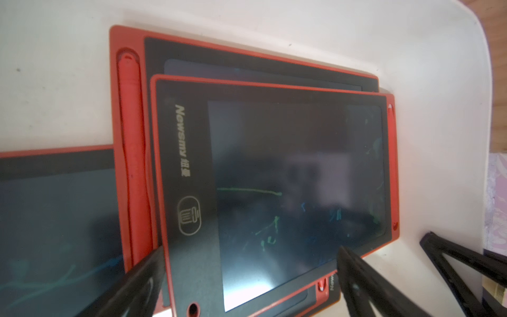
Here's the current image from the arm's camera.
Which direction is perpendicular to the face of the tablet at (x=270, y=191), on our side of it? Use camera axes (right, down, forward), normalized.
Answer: [0.45, 0.02, -0.89]
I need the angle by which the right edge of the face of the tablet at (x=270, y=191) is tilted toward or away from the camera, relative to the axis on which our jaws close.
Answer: away by 26°
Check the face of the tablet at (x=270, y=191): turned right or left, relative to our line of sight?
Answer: right
